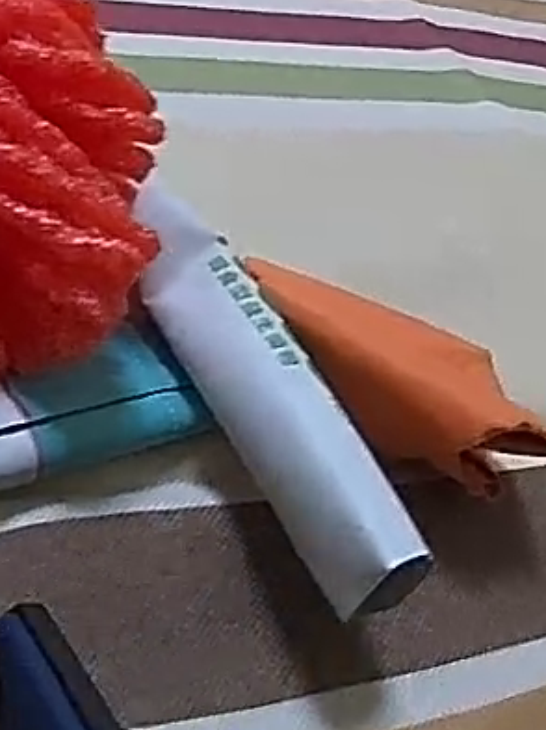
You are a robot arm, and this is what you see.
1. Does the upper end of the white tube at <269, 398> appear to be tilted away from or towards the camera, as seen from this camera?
Away.
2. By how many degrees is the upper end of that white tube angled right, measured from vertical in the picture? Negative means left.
-32
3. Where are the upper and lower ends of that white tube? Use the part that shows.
<133, 198> and <390, 606>
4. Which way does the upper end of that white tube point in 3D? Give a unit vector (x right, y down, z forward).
x=-0.53, y=-0.77, z=0.36
